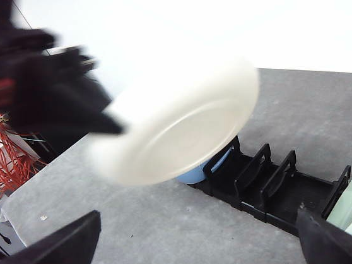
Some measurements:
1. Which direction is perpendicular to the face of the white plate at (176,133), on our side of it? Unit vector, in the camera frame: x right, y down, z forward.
[0.51, 0.67, -0.54]
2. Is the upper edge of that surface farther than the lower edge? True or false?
false
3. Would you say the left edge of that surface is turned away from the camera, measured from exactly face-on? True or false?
false
